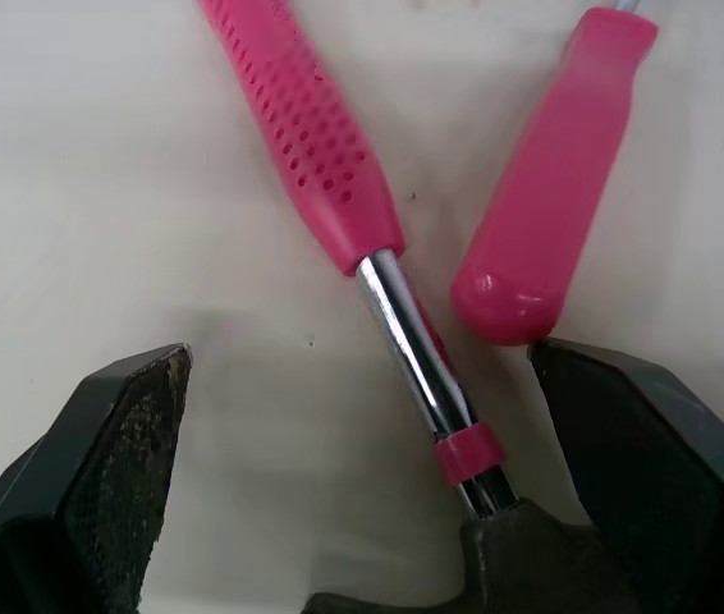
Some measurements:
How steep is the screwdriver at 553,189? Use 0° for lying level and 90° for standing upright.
3 degrees
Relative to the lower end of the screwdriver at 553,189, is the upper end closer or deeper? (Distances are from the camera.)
deeper
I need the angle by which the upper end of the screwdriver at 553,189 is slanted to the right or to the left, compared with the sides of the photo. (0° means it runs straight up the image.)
24 degrees right
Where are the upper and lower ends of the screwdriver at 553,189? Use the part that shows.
635,0 and 487,341
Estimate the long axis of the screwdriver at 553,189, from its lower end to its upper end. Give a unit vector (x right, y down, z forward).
x=0.44, y=-0.84, z=0.31
